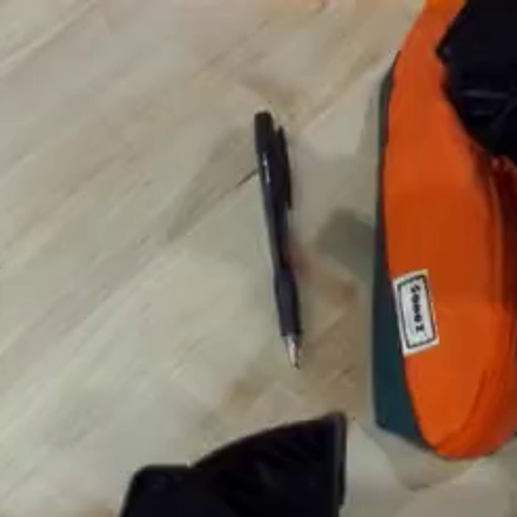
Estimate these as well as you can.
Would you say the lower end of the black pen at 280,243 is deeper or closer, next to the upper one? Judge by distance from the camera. Closer
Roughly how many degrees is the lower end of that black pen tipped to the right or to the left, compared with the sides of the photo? To the right by 6°
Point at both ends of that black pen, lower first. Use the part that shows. 293,367 and 267,111
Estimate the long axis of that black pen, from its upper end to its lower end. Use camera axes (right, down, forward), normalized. x=0.08, y=0.91, z=-0.41
